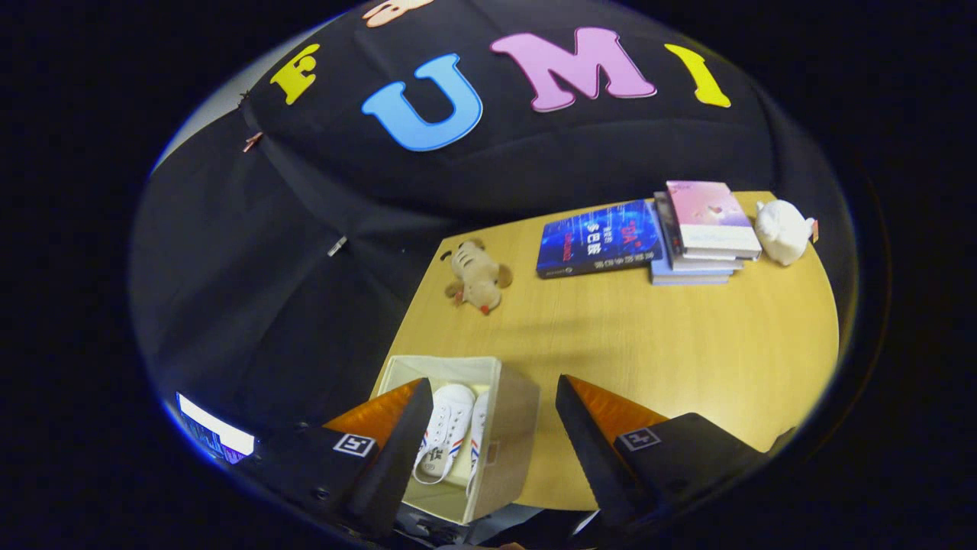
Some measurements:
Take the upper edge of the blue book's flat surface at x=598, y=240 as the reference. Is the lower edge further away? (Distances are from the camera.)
Nope.

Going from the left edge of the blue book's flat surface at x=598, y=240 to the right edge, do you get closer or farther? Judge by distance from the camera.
Closer.

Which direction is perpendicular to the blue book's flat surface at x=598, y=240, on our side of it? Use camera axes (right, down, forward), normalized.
x=-0.57, y=-0.63, z=-0.53

